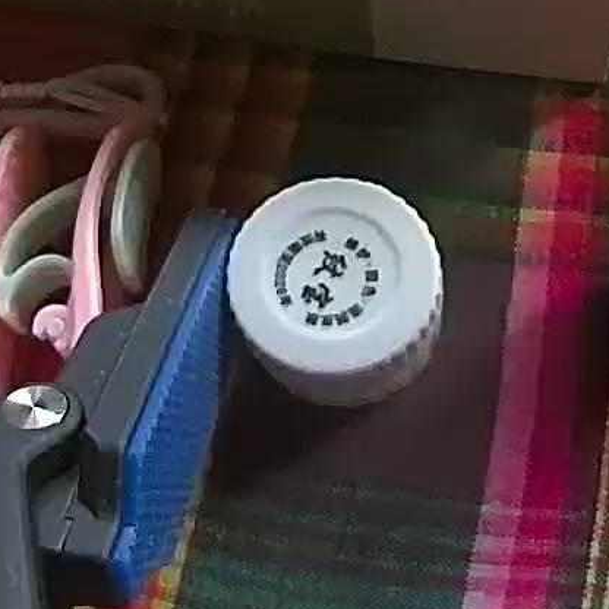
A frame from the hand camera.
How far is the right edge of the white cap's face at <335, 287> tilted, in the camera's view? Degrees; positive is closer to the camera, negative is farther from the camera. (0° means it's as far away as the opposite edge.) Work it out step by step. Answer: Normal (right, down, forward): (-0.13, -0.23, -0.97)
Result: 6
